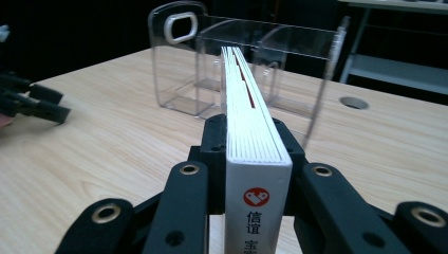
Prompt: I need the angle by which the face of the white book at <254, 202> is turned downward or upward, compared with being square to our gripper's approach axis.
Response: 5 deg downward

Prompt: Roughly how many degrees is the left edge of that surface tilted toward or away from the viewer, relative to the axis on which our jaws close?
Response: 1 deg toward the viewer

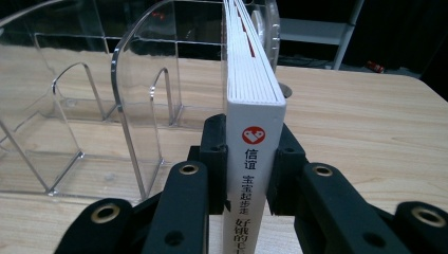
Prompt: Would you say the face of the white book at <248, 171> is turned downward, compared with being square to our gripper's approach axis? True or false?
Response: true

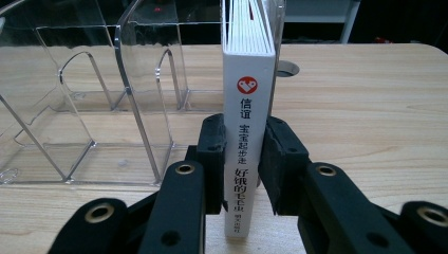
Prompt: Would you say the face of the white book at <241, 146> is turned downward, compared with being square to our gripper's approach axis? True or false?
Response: true

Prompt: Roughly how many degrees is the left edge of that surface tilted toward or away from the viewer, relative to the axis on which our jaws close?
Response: 2 deg away from the viewer

